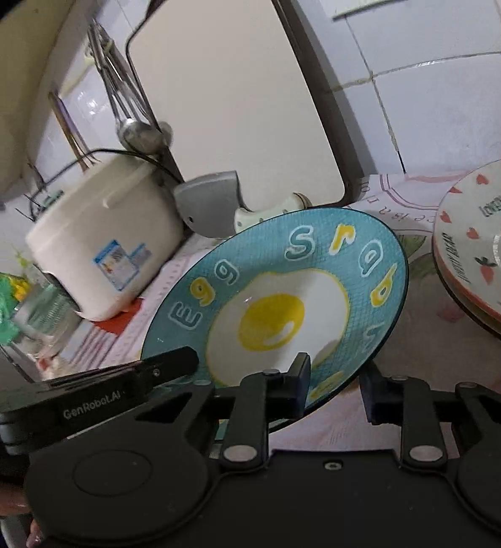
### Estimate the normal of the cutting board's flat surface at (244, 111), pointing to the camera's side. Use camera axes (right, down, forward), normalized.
(-0.58, 0.59, -0.56)

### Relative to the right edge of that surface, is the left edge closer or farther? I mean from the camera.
farther

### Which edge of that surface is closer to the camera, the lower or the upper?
the upper edge

